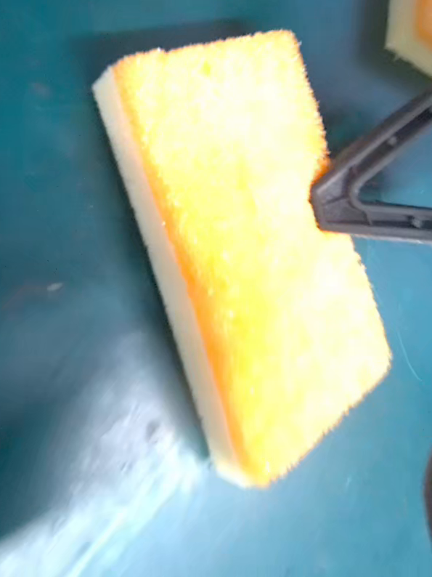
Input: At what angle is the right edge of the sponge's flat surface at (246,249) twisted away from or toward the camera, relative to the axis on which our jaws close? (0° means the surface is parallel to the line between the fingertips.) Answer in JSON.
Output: {"direction": "away", "degrees": 29}
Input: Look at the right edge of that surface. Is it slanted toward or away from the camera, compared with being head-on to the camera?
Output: Away.
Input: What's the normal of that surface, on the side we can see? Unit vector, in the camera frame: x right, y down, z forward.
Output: [0.53, 0.02, -0.85]
